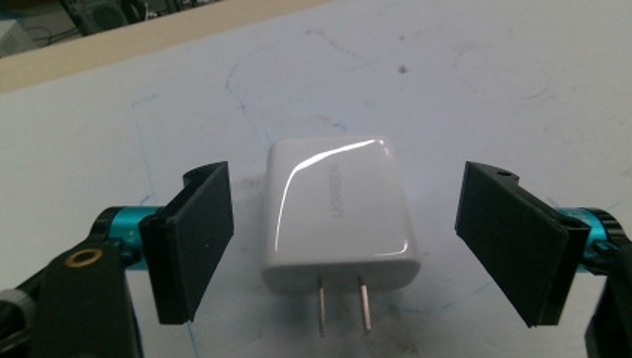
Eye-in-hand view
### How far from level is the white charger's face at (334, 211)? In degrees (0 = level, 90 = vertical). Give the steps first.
Normal (right, down, forward): (-0.03, -0.58, -0.81)
Up: (-0.03, -0.60, -0.80)
Result: 1 degree.

